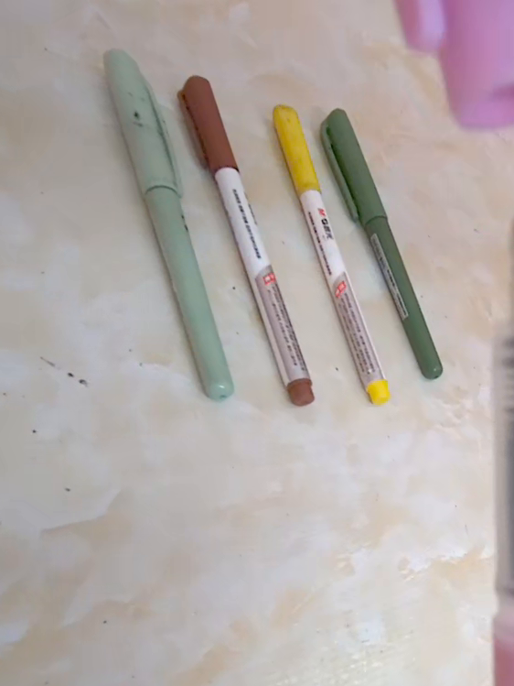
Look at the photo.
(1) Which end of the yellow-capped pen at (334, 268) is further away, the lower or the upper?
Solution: The upper end
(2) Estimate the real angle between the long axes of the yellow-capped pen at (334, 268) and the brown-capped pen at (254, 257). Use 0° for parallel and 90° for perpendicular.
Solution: 1 deg
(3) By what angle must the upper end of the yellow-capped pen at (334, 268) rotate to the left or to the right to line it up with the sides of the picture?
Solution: Turn it to the right by 19 deg
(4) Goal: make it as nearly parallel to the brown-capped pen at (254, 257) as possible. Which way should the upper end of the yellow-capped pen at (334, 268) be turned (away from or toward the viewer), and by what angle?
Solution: 0 deg
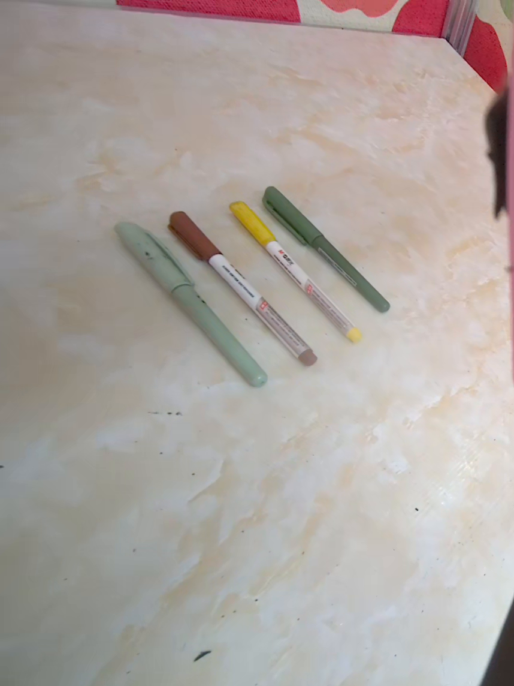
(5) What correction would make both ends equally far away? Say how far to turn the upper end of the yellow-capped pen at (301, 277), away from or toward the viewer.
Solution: Turn it toward the viewer by 31 deg
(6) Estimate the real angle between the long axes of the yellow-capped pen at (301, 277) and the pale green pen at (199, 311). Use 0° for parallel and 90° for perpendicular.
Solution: 2 deg
